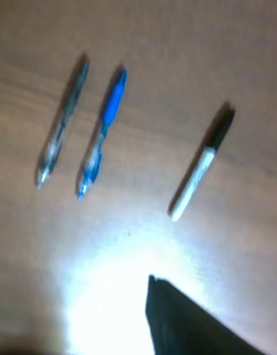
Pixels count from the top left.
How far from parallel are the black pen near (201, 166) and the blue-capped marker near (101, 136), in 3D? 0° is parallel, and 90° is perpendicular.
8 degrees
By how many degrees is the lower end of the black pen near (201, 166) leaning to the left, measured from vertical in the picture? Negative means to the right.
29
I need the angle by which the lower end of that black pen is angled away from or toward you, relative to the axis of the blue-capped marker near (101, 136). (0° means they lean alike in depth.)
7 degrees toward
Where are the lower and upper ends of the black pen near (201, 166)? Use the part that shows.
(171, 219) and (233, 108)
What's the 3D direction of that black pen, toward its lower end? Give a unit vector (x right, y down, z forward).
(-0.45, 0.89, 0.11)
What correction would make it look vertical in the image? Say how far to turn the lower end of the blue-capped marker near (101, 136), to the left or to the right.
turn it 19 degrees right
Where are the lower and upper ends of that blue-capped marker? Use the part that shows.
(79, 200) and (125, 68)
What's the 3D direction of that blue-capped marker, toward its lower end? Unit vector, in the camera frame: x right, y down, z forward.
(-0.35, 0.91, 0.21)
